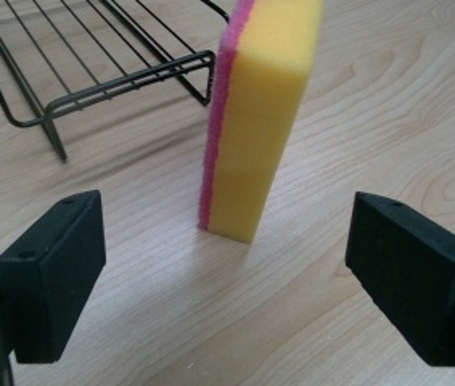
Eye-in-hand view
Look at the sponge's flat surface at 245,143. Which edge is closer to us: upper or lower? upper
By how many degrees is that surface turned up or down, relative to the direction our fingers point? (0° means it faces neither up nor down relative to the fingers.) down by 36°
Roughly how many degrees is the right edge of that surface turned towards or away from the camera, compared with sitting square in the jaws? towards by 17°
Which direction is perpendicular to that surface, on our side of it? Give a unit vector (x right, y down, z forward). [-0.24, 0.77, -0.59]
